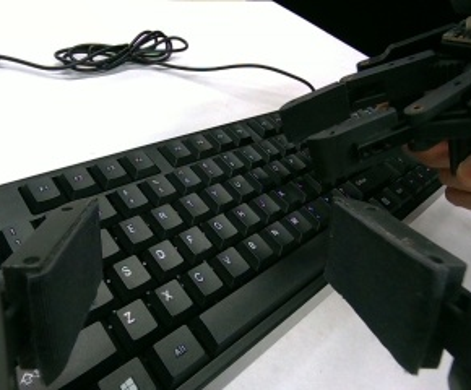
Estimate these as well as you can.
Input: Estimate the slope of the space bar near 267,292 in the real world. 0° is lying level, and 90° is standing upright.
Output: 0 degrees.
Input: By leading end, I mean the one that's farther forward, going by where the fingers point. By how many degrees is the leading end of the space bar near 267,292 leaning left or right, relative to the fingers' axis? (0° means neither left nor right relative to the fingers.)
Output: Right by 49 degrees.
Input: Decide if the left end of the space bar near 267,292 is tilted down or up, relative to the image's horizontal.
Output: Down.
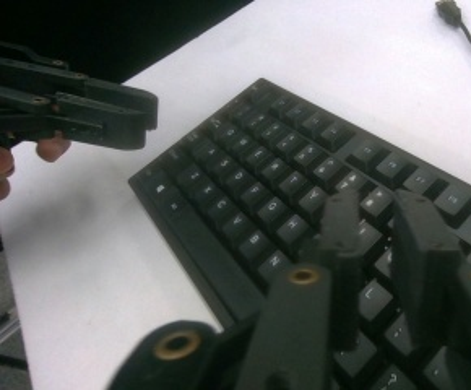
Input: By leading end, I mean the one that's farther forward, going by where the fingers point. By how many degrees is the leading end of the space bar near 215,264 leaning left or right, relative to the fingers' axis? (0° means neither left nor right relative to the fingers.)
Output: Left by 43 degrees.
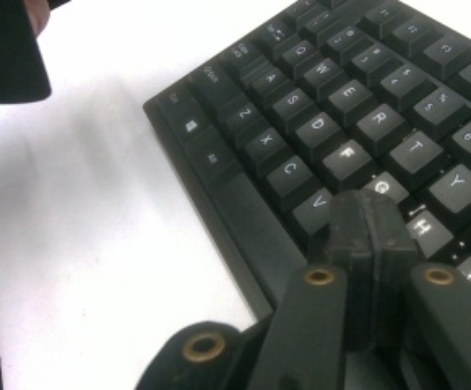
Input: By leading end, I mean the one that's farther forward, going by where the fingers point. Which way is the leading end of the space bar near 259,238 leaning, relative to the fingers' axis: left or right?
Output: Left.
